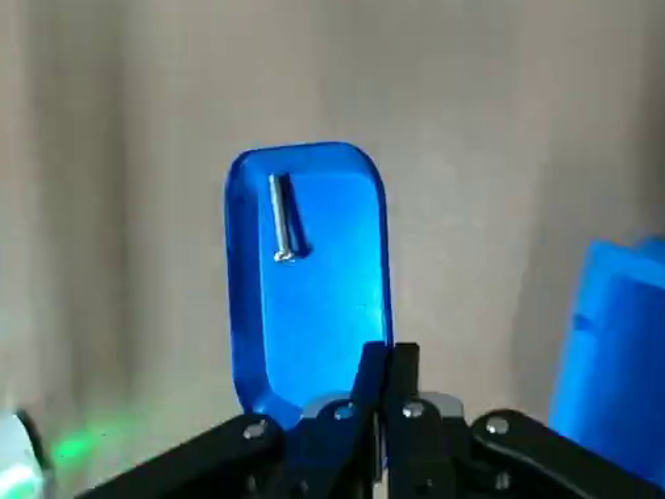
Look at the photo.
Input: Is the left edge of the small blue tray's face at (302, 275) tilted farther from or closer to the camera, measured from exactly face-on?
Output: farther from the camera
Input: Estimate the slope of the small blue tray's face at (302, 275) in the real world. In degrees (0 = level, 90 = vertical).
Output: 21 degrees
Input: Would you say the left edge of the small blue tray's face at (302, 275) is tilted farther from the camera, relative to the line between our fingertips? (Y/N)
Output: Y
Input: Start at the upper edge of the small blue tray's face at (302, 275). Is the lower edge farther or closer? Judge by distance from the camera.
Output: farther
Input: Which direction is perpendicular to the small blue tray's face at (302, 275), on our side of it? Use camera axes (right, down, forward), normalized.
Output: [-0.40, 0.17, -0.90]
